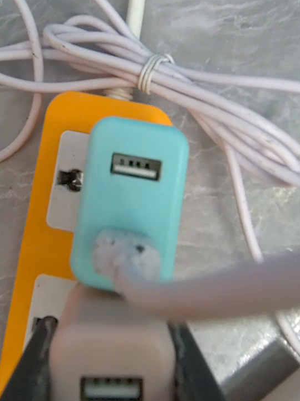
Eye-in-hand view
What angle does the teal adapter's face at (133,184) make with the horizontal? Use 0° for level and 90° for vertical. 2 degrees
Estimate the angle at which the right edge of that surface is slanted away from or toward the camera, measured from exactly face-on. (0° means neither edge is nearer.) 0 degrees
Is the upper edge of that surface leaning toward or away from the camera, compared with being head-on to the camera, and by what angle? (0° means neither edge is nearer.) Toward the camera by 4 degrees
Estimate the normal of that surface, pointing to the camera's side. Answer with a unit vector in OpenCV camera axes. (0.04, 0.11, -0.99)
